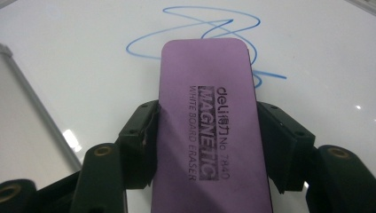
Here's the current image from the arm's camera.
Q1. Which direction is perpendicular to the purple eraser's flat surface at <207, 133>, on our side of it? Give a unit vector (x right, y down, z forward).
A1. [-0.07, -0.37, -0.93]

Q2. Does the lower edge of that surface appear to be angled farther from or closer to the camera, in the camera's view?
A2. Closer

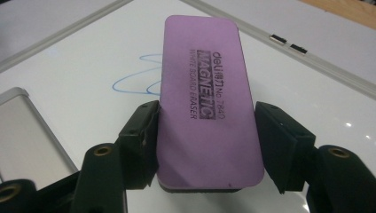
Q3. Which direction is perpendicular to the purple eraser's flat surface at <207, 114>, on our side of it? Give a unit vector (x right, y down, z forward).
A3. [0.05, -0.45, -0.89]

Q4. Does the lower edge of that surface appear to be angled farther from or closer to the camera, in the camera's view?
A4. Closer

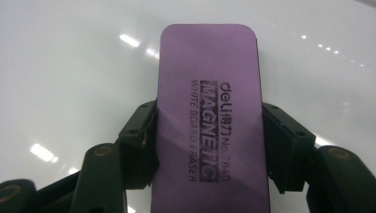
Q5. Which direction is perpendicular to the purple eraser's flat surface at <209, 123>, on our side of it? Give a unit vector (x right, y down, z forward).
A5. [-0.03, -0.22, -0.98]

